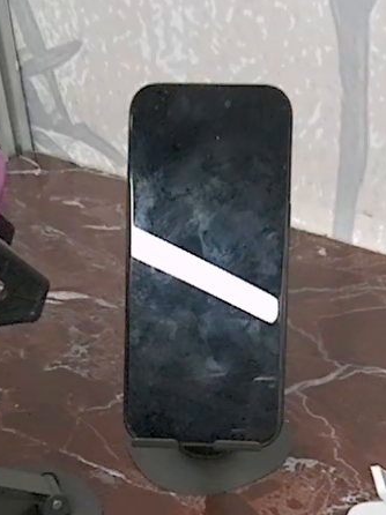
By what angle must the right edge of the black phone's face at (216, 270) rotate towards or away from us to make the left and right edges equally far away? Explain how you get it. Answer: Normal (right, down, forward): x=-0.09, y=-0.17, z=-0.98
Result: Turn it away from us by 4 degrees
